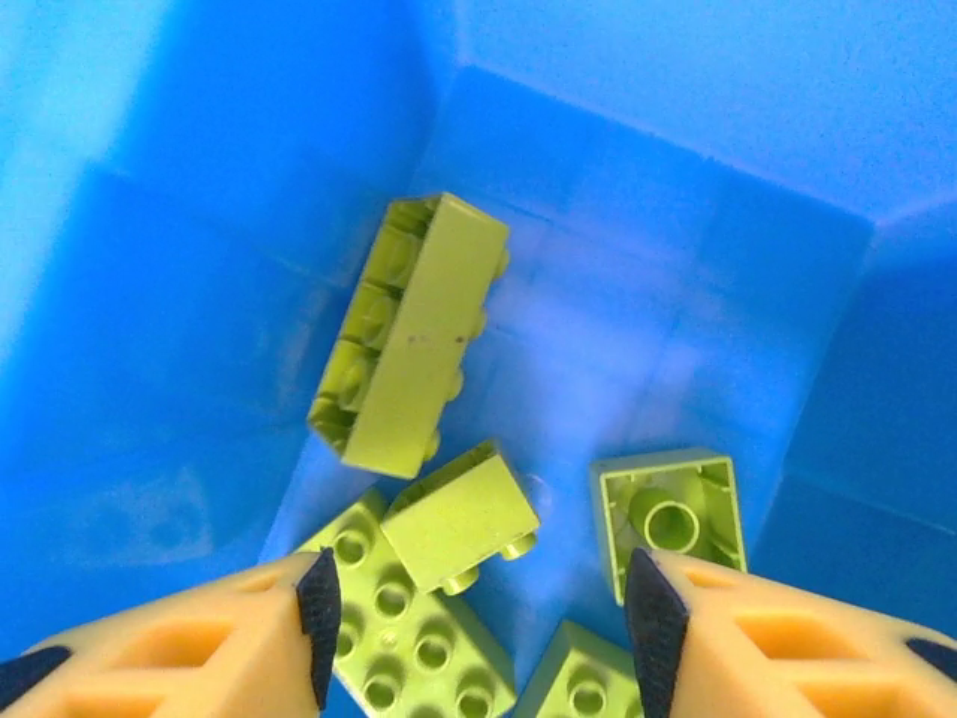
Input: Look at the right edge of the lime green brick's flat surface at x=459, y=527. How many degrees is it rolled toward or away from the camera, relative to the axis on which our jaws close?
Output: 0 degrees
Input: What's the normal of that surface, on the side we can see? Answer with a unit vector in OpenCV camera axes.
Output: x=-0.01, y=0.02, z=-1.00
